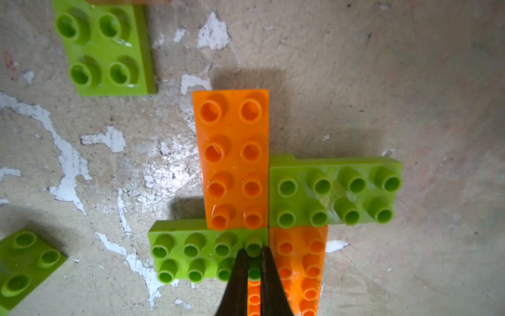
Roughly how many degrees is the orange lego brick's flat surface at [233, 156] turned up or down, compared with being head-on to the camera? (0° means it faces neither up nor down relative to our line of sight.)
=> 18° down
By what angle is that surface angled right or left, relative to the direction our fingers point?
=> 3° right
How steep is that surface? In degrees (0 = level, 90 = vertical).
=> 2°
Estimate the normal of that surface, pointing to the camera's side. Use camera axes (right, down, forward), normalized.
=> (0.06, 0.32, -0.95)
